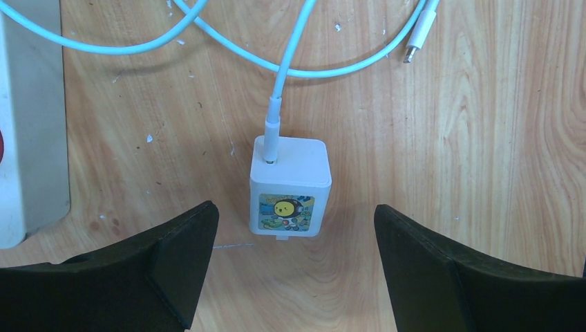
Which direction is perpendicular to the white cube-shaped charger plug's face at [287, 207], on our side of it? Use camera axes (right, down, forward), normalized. x=0.01, y=0.58, z=-0.81
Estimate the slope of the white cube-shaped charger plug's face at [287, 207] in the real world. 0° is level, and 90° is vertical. 18°
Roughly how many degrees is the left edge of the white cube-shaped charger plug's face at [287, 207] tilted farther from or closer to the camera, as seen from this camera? 0°
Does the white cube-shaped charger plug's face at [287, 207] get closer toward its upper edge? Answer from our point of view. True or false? true
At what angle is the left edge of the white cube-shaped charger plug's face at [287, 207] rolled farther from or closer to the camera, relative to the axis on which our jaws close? 2° closer to the camera
